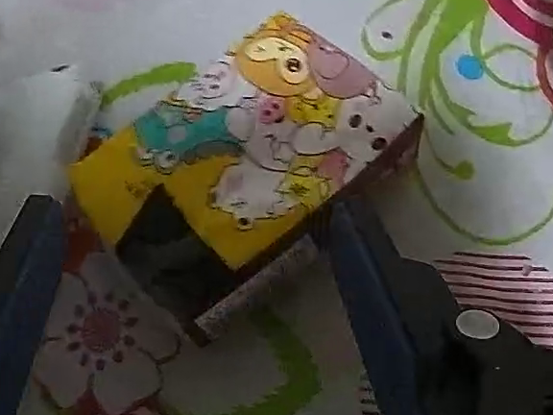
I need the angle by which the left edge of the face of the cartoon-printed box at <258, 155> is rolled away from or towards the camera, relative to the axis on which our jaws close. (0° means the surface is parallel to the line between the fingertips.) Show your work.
Normal (right, down, forward): x=0.04, y=-0.22, z=-0.98
Line between the fingertips: x=0.99, y=-0.01, z=0.14
Result: Away from the camera by 5°.
